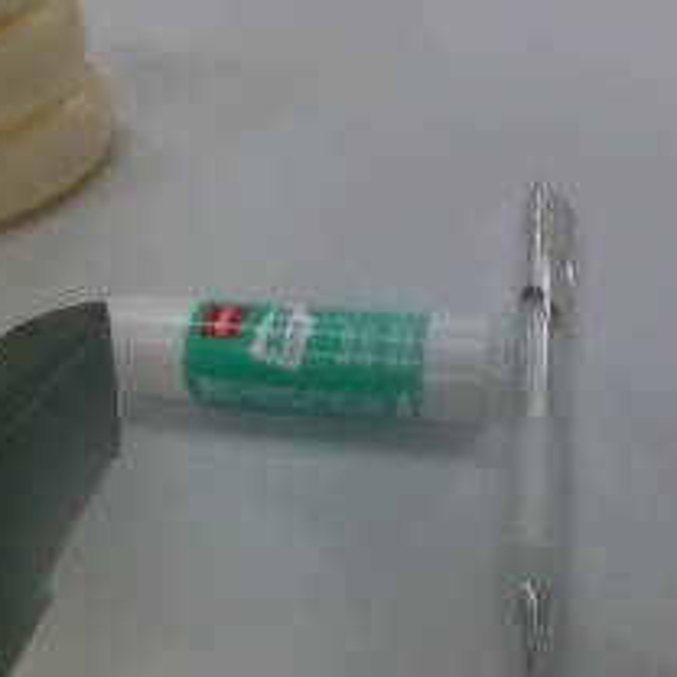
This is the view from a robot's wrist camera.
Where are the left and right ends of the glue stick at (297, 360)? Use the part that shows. (100, 348) and (486, 371)
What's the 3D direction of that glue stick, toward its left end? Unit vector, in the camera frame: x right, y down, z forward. [-0.97, -0.05, 0.23]
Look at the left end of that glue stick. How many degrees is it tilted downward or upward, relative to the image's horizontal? 3° upward
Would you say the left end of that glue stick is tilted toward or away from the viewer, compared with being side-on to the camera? away from the viewer
